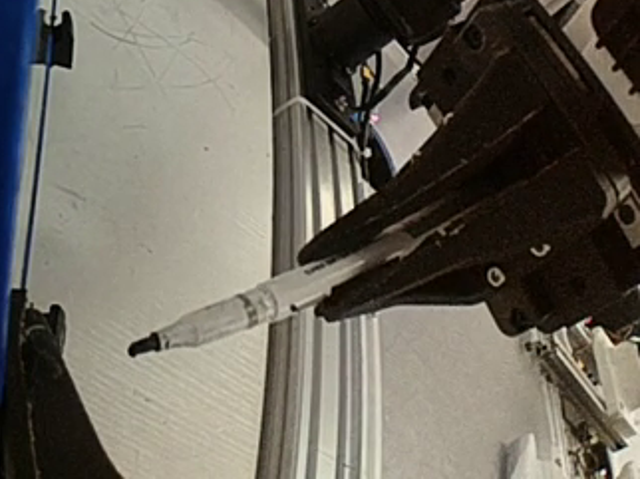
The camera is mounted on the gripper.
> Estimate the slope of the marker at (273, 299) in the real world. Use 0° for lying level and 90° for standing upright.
30 deg
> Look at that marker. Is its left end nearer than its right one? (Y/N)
Y
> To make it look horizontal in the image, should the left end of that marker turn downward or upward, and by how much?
turn it 22 deg up
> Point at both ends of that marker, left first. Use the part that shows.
(128, 352) and (414, 234)
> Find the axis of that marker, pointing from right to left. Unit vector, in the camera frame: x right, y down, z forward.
(-0.78, 0.30, -0.55)
